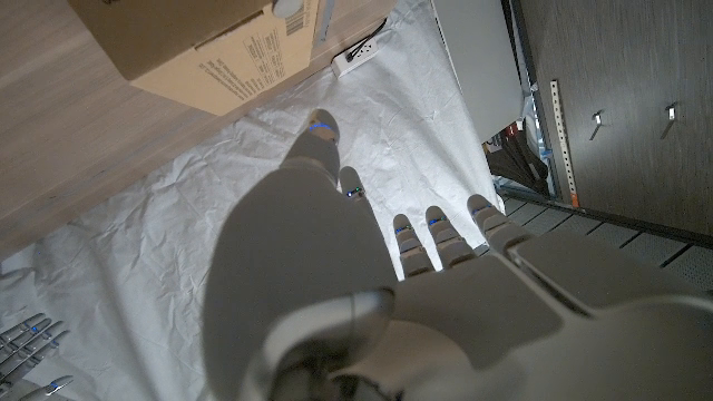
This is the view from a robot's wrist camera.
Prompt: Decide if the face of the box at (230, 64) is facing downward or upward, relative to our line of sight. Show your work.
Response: Normal (right, down, forward): [0.46, 0.84, 0.28]
Result: Down.

